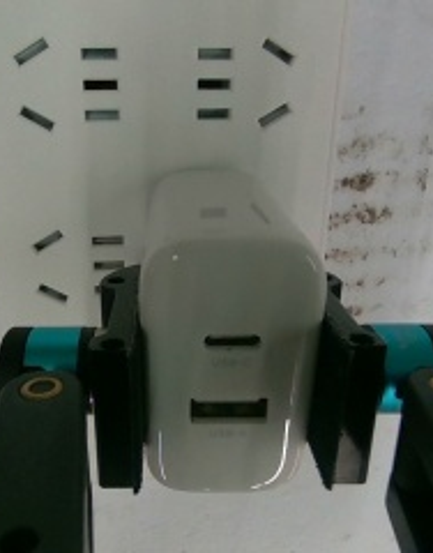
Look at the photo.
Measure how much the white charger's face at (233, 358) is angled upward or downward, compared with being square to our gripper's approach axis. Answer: 4° downward
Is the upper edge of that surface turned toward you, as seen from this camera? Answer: yep
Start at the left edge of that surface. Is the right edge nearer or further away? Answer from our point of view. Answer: further away
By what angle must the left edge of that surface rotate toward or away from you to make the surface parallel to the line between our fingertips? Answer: turn it 3° away from me
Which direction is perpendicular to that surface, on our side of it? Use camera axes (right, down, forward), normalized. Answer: x=0.15, y=0.37, z=-0.92
